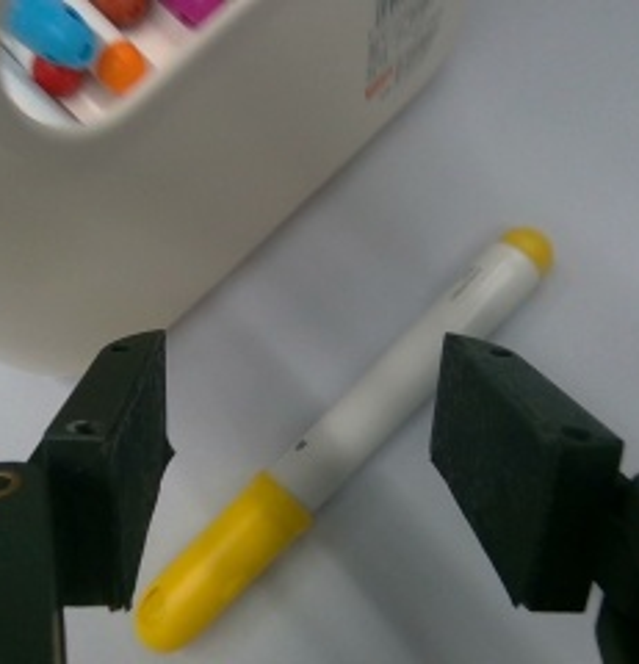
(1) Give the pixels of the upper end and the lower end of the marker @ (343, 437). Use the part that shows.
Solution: (538, 231) and (145, 645)
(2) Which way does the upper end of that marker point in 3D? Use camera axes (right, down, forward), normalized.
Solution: x=0.68, y=-0.70, z=0.21
